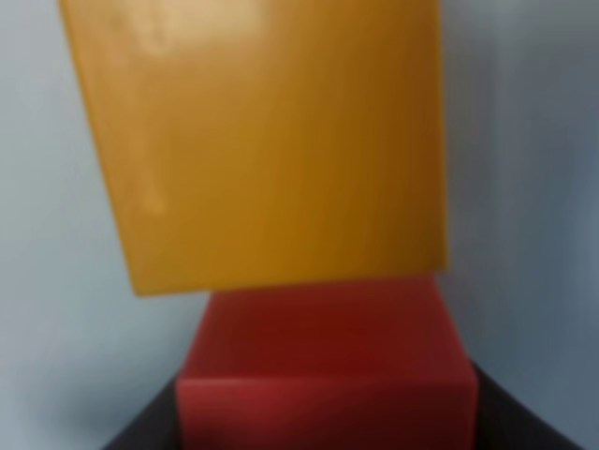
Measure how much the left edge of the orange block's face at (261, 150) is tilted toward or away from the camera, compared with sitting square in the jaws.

away from the camera by 1°

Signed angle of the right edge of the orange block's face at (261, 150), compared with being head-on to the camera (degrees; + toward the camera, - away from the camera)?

4

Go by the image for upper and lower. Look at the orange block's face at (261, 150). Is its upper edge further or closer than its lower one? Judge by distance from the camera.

closer

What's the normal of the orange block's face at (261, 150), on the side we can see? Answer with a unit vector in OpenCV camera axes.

x=0.00, y=0.32, z=-0.95

